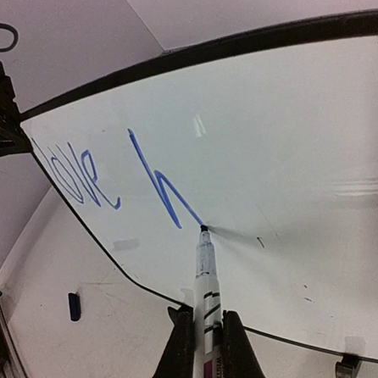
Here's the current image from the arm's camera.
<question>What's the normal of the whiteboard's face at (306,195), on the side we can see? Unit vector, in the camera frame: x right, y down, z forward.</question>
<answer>(-0.52, 0.66, -0.54)</answer>
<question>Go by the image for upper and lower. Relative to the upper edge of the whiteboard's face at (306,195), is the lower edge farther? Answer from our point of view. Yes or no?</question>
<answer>yes</answer>
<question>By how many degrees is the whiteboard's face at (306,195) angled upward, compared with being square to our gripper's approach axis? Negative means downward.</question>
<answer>-20</answer>
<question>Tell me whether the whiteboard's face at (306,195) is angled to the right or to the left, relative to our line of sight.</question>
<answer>left</answer>
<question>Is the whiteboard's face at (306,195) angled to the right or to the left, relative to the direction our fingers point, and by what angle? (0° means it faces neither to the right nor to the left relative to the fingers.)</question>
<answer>30 degrees left</answer>
